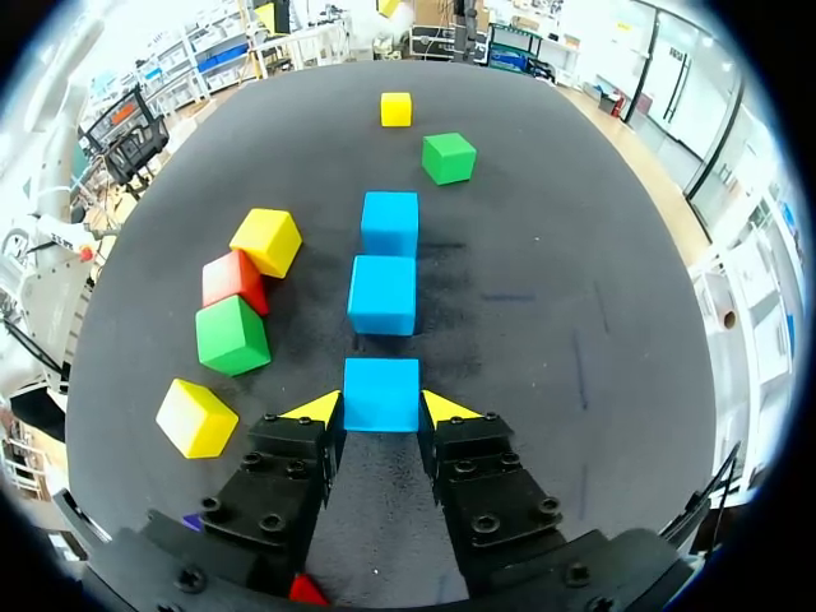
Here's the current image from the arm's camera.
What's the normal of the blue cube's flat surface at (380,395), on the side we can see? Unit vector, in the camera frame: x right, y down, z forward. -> [0.07, -0.42, -0.90]
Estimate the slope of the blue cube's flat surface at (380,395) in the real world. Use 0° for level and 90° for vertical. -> 3 degrees
